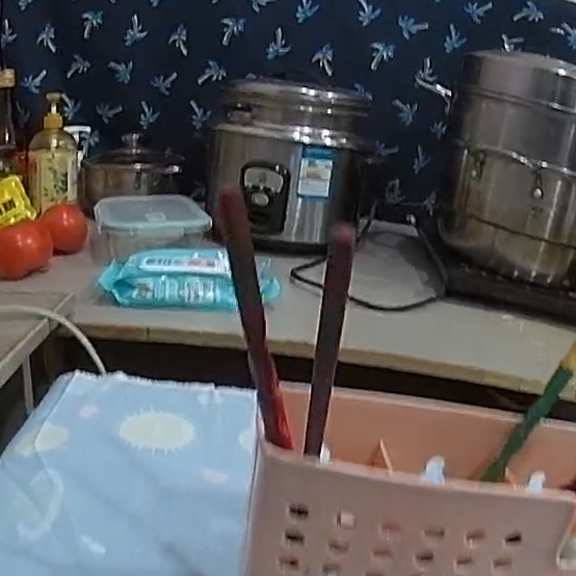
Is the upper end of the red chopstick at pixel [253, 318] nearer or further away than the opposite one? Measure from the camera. Nearer.
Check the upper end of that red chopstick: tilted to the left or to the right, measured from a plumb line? Left.
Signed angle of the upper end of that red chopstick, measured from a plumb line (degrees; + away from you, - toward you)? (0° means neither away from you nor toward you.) -4
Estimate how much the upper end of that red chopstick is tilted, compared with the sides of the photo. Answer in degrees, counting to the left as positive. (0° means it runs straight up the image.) 11
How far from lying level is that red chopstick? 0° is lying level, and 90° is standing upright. 74°.
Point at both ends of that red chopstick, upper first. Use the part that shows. [227, 186] and [279, 451]
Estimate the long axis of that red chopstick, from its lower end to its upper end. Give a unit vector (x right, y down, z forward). (-0.14, -0.91, -0.39)
